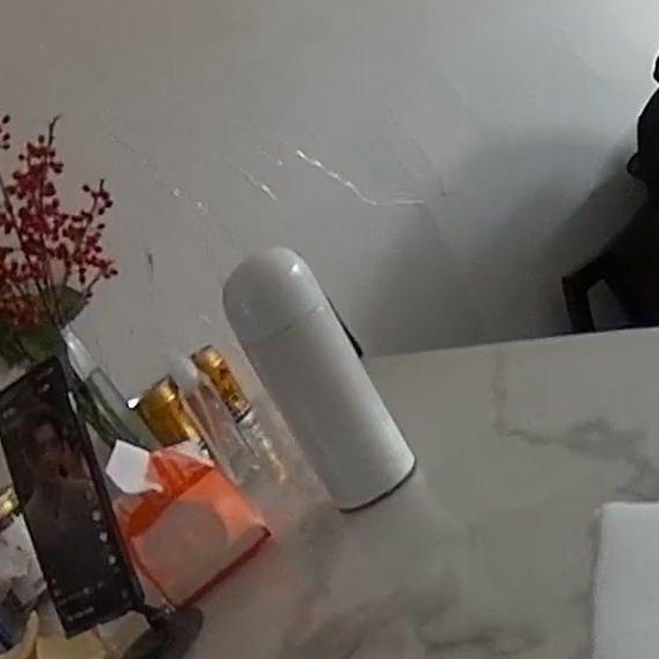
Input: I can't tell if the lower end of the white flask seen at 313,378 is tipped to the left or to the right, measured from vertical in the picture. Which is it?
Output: Right
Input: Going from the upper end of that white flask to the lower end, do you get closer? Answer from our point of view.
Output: Nope
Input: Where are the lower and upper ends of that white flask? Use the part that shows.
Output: 383,497 and 247,257
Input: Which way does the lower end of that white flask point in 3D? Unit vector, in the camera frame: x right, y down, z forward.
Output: x=0.49, y=0.86, z=0.14
